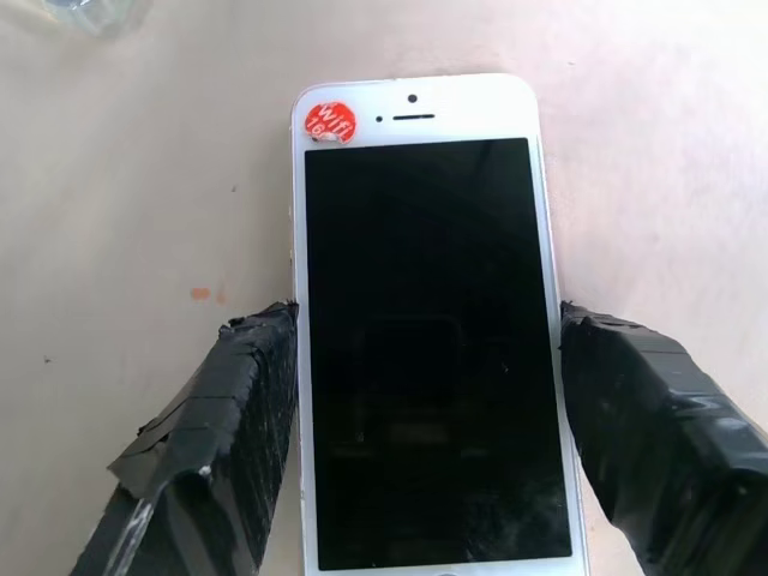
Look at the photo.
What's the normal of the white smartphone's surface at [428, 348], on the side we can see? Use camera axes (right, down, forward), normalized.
x=-0.01, y=-0.21, z=-0.98
